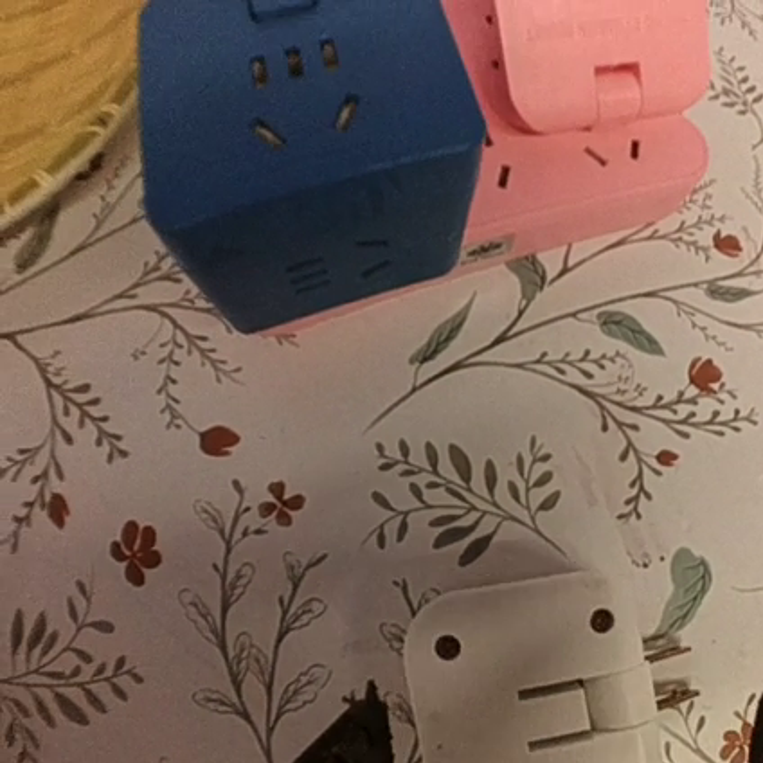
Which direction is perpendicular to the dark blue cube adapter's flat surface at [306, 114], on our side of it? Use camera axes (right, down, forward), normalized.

(-0.04, -0.18, -0.98)

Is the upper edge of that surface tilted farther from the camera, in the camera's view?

yes

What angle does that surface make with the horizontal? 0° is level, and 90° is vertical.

12 degrees

